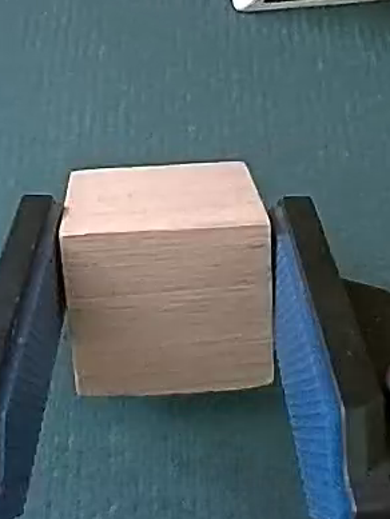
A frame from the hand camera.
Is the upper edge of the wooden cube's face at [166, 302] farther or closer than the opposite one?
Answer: closer
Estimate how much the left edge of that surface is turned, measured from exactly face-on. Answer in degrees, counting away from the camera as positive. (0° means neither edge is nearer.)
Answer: -3
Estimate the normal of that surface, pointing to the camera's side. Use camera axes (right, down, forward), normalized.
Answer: x=0.07, y=0.43, z=-0.90
